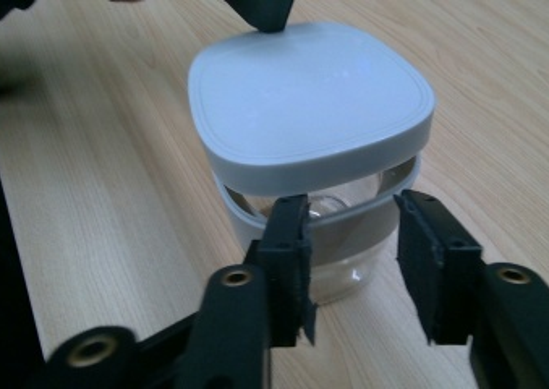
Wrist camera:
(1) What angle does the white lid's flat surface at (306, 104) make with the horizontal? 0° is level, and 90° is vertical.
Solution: 2°
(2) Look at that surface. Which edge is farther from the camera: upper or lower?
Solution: upper
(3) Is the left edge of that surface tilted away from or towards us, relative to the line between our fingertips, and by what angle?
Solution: 1° towards
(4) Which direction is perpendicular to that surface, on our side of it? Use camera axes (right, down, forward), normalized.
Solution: (-0.10, -0.55, -0.83)
